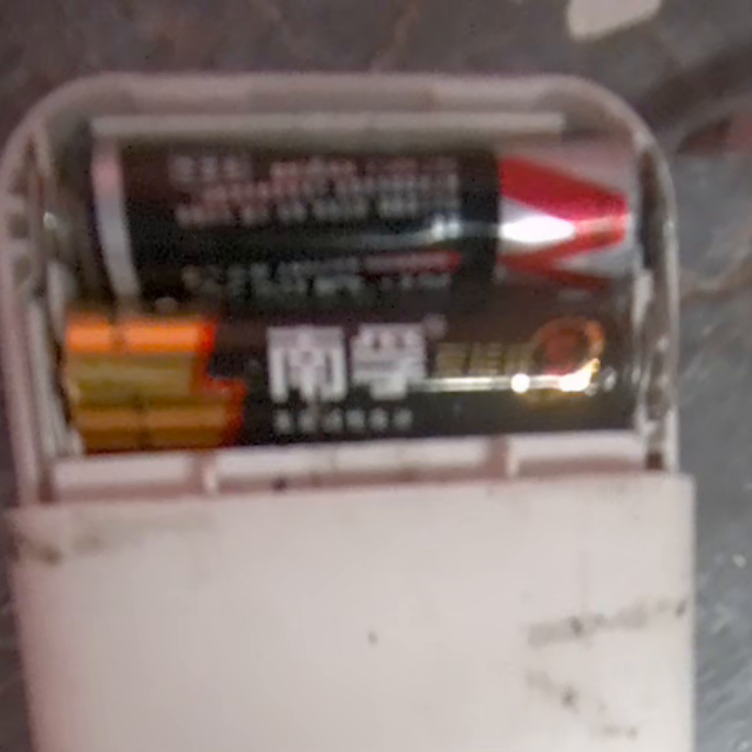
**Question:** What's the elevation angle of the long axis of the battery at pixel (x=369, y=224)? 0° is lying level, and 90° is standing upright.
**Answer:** 0 deg

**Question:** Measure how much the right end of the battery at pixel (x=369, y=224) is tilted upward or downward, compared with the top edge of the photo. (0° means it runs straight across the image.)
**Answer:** 1 deg up

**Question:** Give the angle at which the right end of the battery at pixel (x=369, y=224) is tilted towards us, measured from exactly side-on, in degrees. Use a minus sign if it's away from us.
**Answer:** -4

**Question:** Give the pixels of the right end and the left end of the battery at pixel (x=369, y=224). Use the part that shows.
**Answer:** (x=639, y=219) and (x=94, y=228)

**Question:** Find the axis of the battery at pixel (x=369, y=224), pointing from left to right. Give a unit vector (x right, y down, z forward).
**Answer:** (1.00, -0.03, 0.07)

